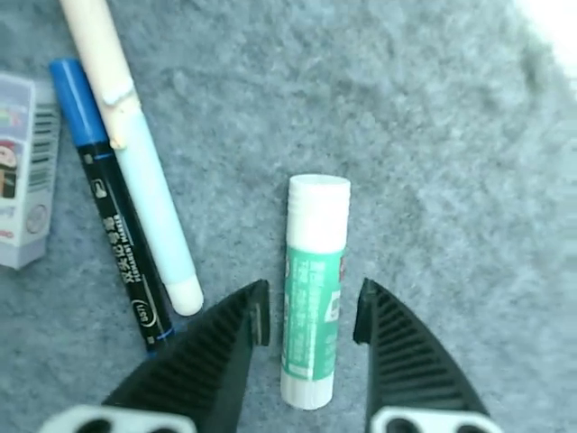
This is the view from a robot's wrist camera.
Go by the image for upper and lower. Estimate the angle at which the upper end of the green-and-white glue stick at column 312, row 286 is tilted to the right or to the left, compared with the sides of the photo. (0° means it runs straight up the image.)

3° to the right

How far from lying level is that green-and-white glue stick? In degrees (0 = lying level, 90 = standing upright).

1°

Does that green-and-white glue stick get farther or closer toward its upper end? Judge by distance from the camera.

closer

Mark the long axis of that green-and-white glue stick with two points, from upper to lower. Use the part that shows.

column 318, row 174 and column 306, row 410

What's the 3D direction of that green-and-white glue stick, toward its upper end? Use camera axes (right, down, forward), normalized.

(0.03, -0.96, -0.29)

